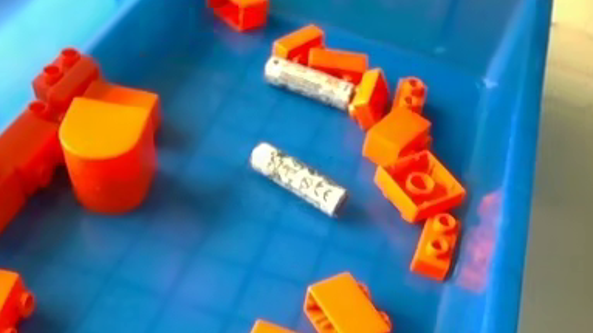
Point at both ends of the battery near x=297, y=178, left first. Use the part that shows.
x=252, y=151 and x=342, y=205
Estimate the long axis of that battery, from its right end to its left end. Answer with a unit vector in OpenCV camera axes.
[-0.80, -0.46, 0.38]
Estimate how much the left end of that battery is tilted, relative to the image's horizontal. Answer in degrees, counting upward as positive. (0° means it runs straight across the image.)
31
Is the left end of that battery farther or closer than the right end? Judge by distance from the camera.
Farther.
